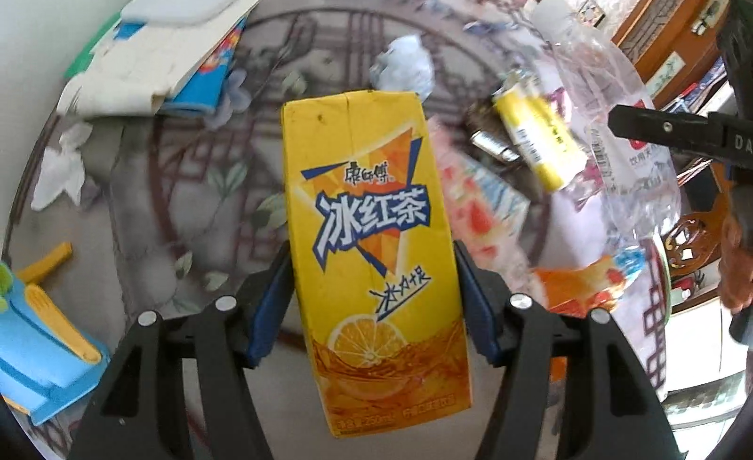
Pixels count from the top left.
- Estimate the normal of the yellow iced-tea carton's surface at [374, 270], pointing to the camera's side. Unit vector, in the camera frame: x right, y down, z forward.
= (0.15, -0.09, -0.98)
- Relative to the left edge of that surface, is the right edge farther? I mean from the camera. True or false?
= true
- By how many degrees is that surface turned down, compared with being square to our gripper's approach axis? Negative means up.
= -32
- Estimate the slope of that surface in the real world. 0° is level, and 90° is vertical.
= 14 deg
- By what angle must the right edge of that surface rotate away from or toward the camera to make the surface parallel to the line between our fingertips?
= turn it 8 deg toward the camera
